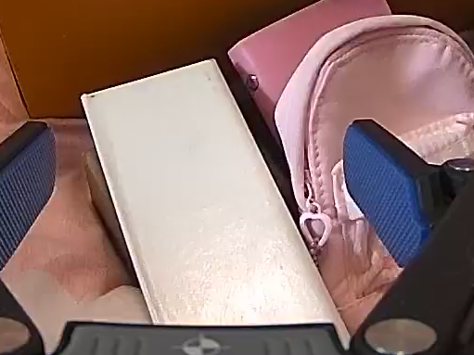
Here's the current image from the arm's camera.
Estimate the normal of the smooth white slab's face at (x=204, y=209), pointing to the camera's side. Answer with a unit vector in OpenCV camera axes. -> [-0.01, -0.49, -0.87]
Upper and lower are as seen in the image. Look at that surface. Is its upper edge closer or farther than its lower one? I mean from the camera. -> Farther.
